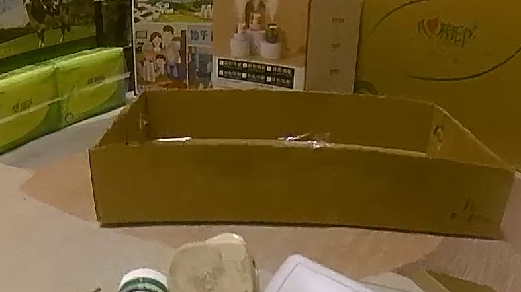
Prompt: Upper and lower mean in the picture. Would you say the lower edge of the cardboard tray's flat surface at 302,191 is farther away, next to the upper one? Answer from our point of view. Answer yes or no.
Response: Yes.

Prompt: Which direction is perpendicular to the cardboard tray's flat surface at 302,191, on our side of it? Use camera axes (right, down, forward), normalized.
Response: (0.02, 0.35, -0.94)

